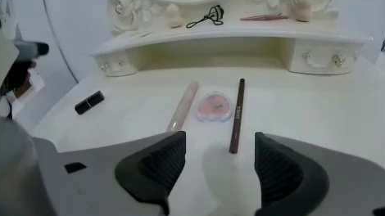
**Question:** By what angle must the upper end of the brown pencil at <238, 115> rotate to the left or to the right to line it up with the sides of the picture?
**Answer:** turn it 7 degrees left

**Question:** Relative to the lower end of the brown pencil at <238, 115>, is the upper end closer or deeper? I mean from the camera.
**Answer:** deeper

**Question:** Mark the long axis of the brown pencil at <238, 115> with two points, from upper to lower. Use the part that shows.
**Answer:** <242, 78> and <232, 153>

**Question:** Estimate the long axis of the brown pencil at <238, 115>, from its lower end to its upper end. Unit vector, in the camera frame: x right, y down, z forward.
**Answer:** [0.36, -0.75, 0.55]

